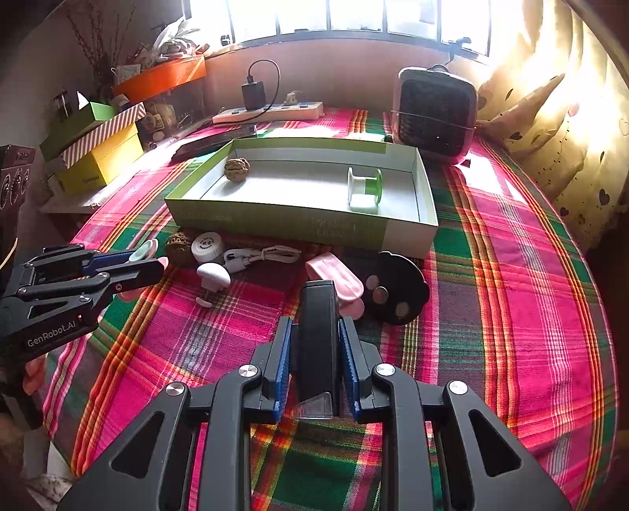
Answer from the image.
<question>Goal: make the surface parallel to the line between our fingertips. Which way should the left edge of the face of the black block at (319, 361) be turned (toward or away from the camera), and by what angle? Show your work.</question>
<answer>Normal (right, down, forward): (-0.18, -0.55, -0.82)
Line between the fingertips: (1.00, 0.00, 0.01)
Result: Turn it 11 degrees toward the camera.</answer>
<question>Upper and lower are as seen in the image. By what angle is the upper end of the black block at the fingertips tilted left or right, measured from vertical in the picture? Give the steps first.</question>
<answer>Ends: upper (318, 280); lower (316, 415)
Result: 1 degree right.</answer>
